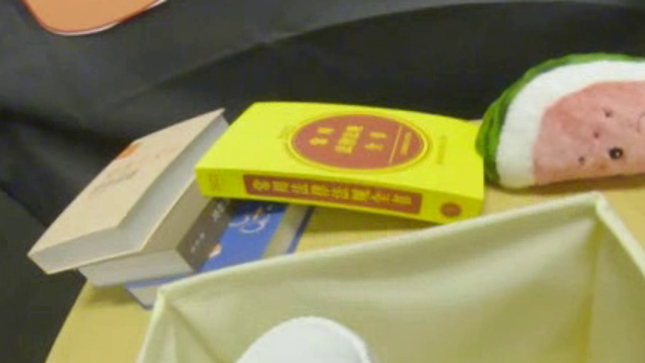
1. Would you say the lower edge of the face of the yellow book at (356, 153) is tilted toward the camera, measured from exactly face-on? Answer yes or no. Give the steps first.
Normal (right, down, forward): x=-0.02, y=-0.81, z=-0.59
Result: Yes
